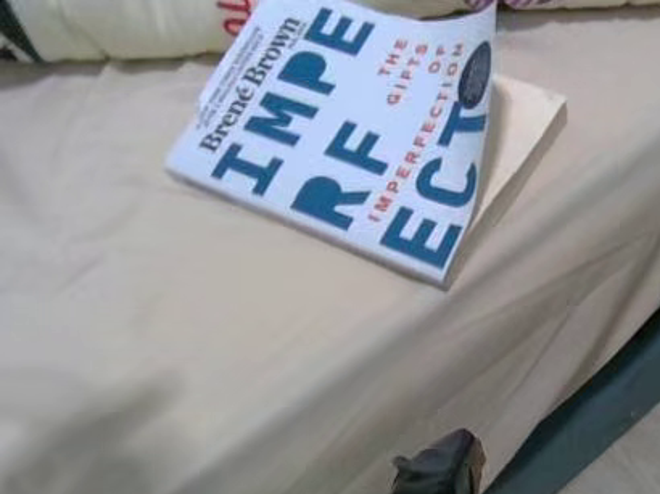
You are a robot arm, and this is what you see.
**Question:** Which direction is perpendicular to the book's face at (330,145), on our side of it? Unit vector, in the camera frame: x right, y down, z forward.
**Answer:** [-0.40, -0.46, -0.79]

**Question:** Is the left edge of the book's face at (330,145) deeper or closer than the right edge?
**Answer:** Deeper.

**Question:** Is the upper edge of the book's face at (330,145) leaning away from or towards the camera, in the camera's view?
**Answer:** Away from the camera.

